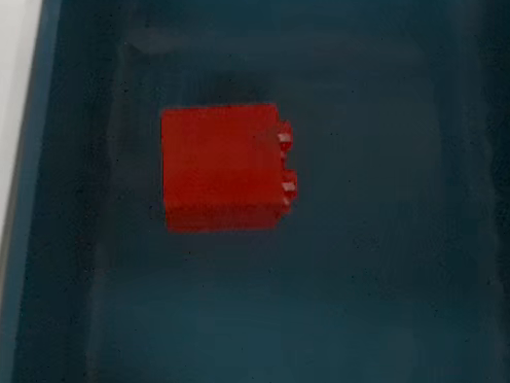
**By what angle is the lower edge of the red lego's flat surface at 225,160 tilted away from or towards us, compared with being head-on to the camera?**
19° towards

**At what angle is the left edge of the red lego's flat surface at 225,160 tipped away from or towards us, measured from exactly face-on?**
3° towards

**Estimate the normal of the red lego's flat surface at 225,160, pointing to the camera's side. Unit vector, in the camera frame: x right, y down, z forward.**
[0.09, -0.28, -0.96]

